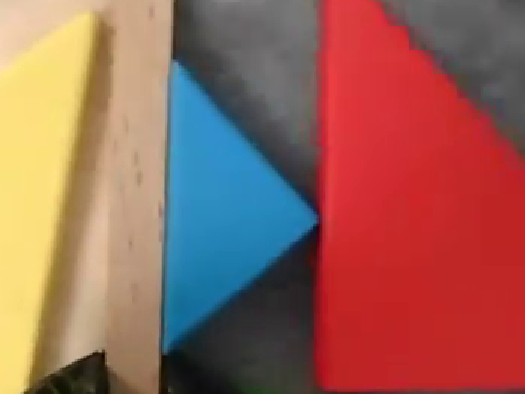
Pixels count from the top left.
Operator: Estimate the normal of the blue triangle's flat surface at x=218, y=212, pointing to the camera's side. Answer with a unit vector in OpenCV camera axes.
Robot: x=-0.07, y=0.04, z=-1.00
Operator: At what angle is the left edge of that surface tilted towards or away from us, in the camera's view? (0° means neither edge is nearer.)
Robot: away by 8°
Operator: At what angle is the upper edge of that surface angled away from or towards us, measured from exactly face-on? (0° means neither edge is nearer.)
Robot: towards by 4°
